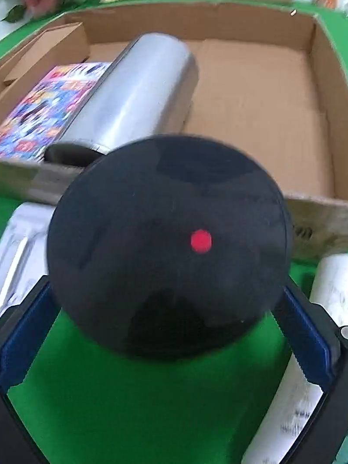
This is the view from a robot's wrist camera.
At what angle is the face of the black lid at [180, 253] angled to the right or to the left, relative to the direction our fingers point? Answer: 8° left
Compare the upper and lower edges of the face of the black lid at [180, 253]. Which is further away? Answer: upper
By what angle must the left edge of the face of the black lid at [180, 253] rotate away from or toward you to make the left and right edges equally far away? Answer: turn it 2° toward me
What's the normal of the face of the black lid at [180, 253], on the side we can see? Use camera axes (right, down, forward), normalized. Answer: (-0.06, -0.26, -0.96)
